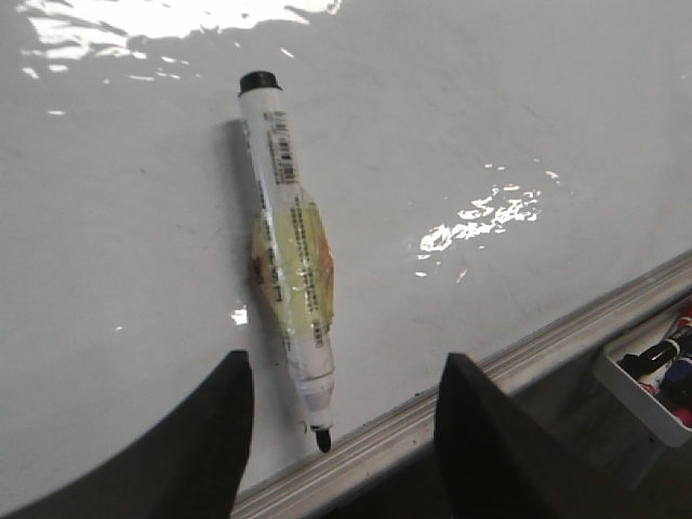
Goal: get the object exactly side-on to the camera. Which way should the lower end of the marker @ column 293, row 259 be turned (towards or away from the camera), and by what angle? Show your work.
Ends: lower column 329, row 450; upper column 256, row 71
Axis, upper to lower (right, down, forward): x=0.19, y=0.98, z=-0.02
Result: turn it away from the camera by 3°
